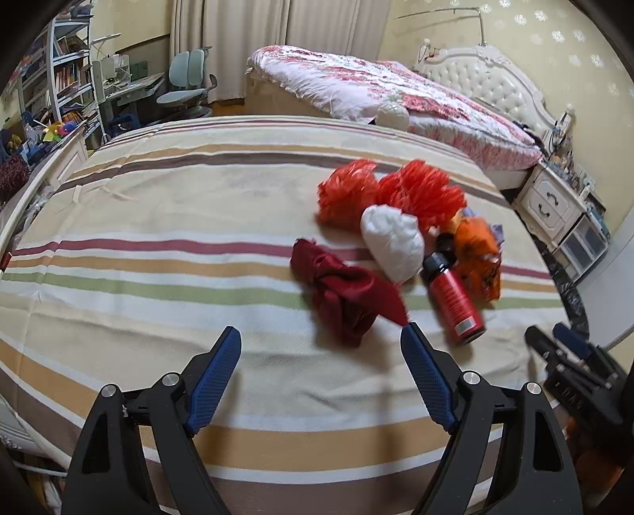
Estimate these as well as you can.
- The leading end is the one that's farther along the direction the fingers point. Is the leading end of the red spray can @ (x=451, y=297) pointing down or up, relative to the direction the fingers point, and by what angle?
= 33 deg up
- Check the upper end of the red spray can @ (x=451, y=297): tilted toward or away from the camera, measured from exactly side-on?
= away
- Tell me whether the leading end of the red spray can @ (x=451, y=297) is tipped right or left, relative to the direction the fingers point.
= left
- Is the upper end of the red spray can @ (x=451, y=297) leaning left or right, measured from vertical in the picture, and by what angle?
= 27 deg left
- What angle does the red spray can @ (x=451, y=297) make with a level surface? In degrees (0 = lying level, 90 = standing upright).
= 6 deg
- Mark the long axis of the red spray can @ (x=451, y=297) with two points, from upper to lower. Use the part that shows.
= (x=428, y=256) and (x=472, y=340)
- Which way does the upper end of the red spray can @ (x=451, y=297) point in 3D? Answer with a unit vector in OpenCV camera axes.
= [-0.15, -0.71, 0.69]
